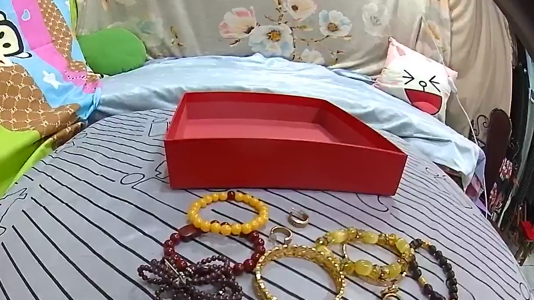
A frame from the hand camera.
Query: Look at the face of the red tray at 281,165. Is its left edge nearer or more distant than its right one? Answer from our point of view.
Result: nearer
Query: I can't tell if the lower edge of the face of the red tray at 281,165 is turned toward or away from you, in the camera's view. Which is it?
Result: away
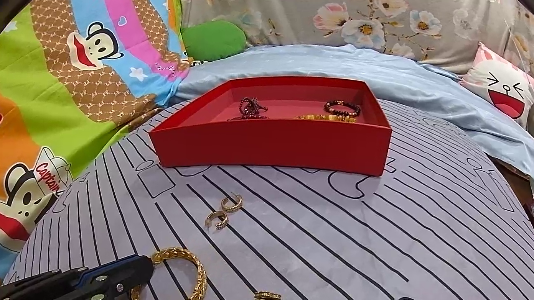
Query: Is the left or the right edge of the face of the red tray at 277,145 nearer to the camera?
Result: right
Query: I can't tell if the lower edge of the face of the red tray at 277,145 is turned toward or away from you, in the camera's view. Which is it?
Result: away
